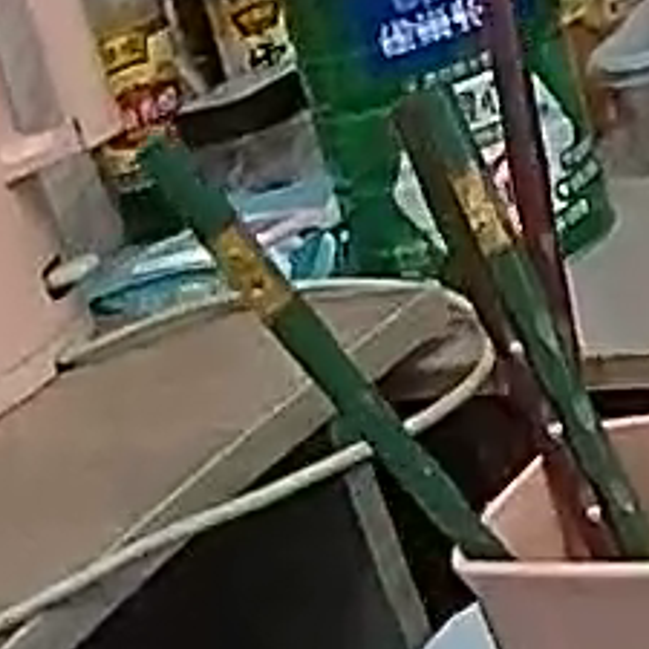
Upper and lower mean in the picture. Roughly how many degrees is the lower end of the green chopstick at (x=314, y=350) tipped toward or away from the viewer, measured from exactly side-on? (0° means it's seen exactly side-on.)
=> 15° away.
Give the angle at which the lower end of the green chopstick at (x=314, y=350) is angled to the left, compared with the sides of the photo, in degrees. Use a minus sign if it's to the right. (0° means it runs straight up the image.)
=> -39
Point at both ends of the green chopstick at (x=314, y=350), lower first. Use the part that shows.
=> (x=496, y=567) and (x=141, y=130)
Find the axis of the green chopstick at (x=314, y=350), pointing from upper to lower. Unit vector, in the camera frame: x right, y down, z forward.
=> (0.63, 0.74, 0.25)
